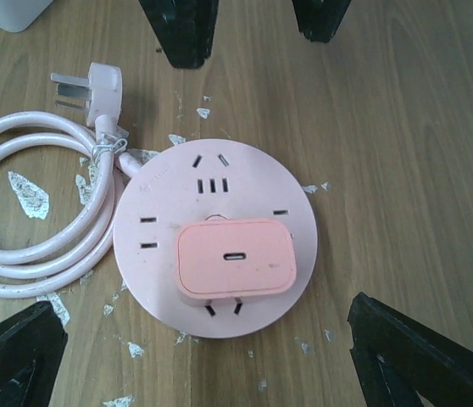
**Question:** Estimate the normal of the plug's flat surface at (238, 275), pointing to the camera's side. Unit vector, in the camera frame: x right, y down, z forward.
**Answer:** x=0.16, y=-0.35, z=-0.92

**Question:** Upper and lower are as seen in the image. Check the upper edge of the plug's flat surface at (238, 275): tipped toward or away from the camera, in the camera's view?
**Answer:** Away.

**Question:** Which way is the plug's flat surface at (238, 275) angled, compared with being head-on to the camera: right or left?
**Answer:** Right.

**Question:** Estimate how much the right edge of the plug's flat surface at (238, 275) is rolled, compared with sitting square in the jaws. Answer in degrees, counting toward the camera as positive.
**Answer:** -5

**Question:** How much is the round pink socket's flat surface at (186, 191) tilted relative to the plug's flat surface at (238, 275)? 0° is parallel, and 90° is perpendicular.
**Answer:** 0 degrees.

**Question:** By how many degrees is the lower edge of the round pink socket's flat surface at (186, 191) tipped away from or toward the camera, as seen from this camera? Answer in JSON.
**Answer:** {"direction": "toward", "degrees": 22}

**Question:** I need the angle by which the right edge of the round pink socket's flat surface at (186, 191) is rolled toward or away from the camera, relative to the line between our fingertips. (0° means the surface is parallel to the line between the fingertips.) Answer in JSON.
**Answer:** {"direction": "away", "degrees": 4}

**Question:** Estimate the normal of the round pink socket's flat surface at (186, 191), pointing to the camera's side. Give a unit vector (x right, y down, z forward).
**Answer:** x=0.16, y=-0.34, z=-0.93

